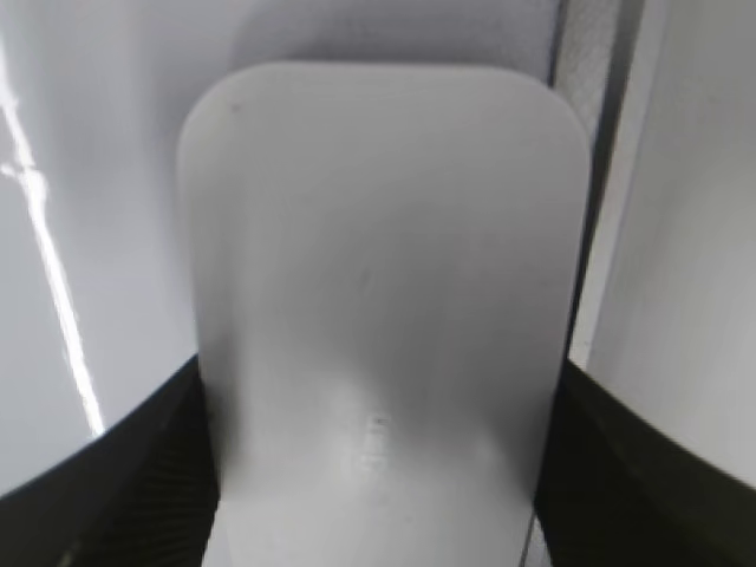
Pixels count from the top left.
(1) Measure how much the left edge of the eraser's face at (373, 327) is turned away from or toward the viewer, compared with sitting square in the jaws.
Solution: 3° away from the viewer
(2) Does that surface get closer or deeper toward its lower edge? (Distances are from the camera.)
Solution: Deeper
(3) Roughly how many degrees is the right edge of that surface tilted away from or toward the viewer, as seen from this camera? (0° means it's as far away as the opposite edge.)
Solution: 2° toward the viewer
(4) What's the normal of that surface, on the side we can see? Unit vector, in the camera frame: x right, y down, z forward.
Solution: [-0.02, 0.35, -0.94]
